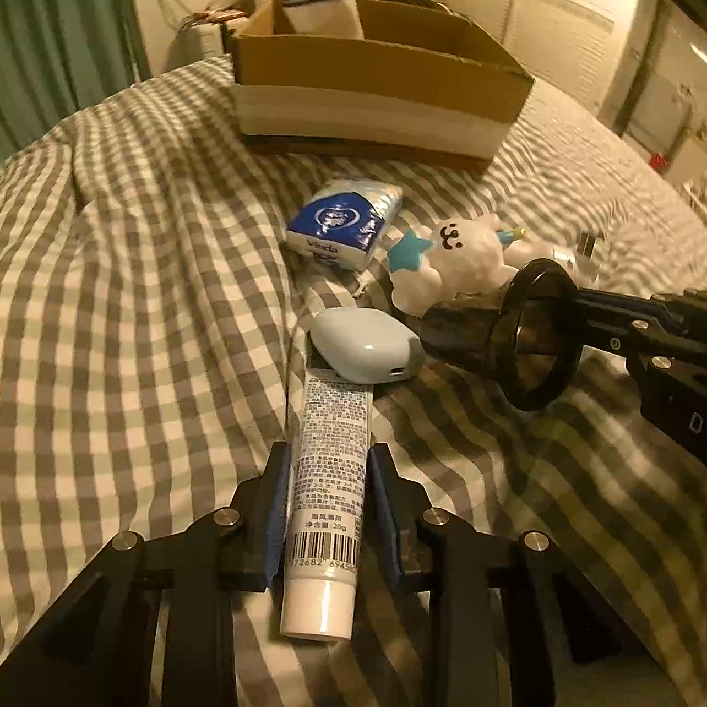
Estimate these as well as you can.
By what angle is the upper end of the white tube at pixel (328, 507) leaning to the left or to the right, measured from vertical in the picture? To the right by 6 degrees.
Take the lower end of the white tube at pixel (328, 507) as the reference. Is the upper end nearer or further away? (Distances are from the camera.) Further away.
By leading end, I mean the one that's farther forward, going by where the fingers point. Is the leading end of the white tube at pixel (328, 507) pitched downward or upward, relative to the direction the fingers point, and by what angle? Upward by 37 degrees.
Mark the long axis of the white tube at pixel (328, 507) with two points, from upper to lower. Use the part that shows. (341, 371) and (312, 639)
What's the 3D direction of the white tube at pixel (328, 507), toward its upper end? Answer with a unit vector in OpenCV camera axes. x=0.06, y=-0.78, z=0.63
